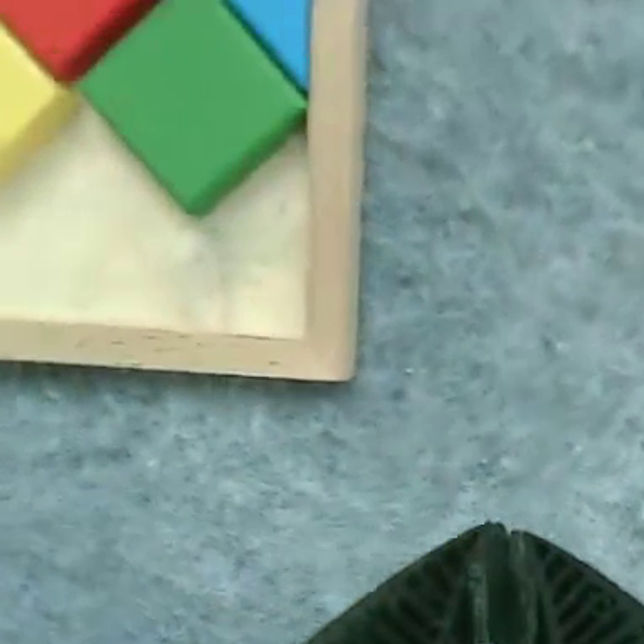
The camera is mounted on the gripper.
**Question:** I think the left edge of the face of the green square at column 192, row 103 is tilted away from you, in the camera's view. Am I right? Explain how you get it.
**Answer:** Normal (right, down, forward): (-0.31, 0.04, -0.95)
Result: Yep.

